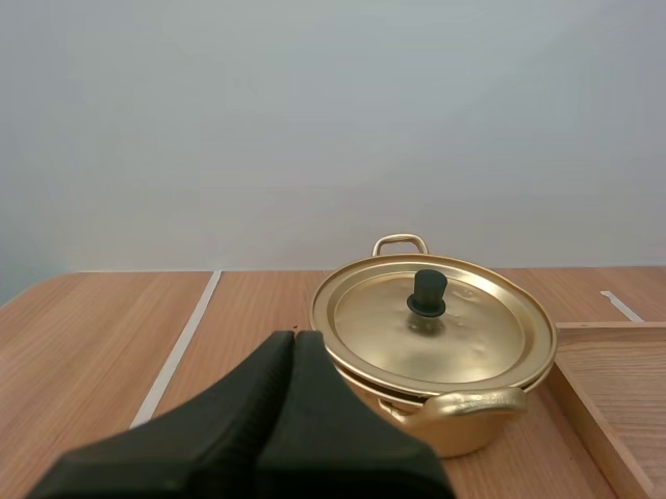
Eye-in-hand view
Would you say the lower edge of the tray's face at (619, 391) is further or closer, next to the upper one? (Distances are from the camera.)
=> closer
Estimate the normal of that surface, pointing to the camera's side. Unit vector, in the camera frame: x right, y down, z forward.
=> [-0.02, -0.90, -0.43]
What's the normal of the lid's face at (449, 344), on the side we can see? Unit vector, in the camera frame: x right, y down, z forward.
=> [-0.01, -0.90, -0.44]
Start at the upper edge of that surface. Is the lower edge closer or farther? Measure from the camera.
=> closer
